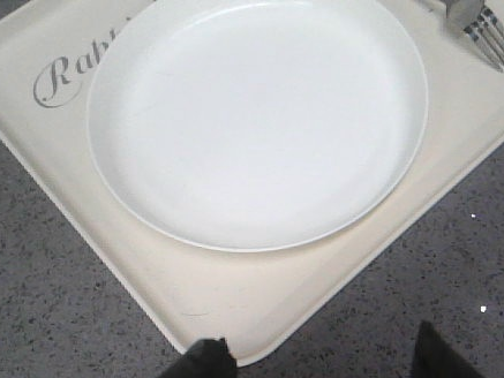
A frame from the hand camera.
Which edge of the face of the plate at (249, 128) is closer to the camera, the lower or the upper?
Lower.

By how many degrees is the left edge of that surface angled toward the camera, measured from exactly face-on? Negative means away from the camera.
-11

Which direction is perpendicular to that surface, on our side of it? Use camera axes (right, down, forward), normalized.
x=-0.16, y=-0.48, z=-0.86

